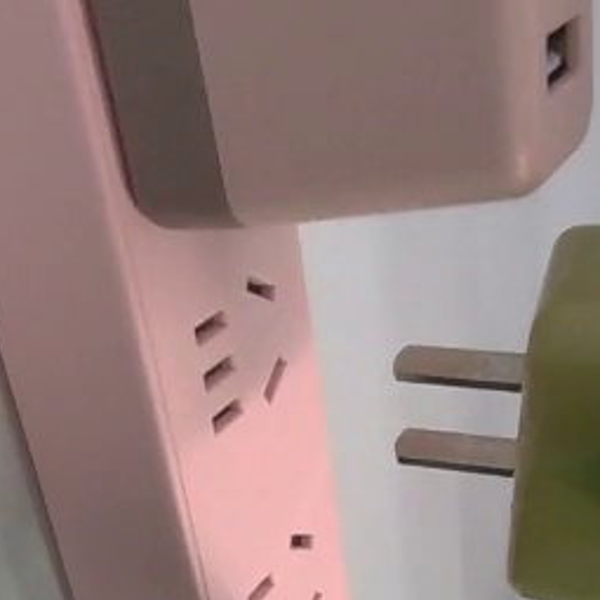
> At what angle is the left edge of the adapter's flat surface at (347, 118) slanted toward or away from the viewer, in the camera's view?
Away from the viewer by 20°
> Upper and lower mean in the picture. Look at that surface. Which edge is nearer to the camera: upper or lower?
The upper edge
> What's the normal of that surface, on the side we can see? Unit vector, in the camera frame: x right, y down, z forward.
x=-0.38, y=0.35, z=-0.86
